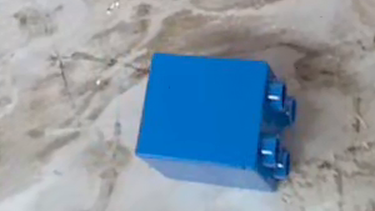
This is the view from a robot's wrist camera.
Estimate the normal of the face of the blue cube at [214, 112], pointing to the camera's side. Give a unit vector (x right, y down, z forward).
x=-0.29, y=-0.28, z=-0.91
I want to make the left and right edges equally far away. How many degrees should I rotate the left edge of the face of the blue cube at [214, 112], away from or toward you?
Turn it toward me by 16 degrees.
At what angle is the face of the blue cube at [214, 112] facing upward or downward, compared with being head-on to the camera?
Up by 17 degrees.
